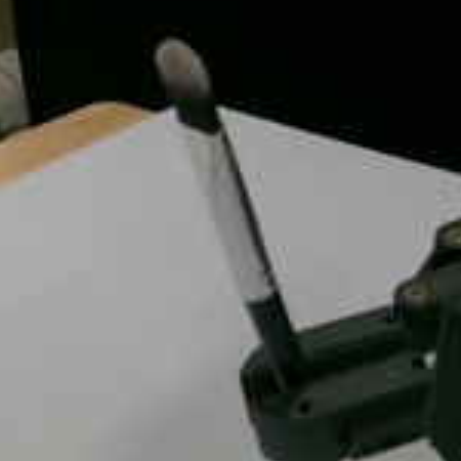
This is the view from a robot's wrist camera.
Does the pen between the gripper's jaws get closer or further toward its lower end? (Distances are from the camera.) further
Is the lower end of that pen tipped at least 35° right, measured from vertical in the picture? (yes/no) no
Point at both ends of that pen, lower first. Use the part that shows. (294, 389) and (172, 38)
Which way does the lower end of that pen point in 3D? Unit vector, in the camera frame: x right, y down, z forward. (0.26, 0.70, 0.66)
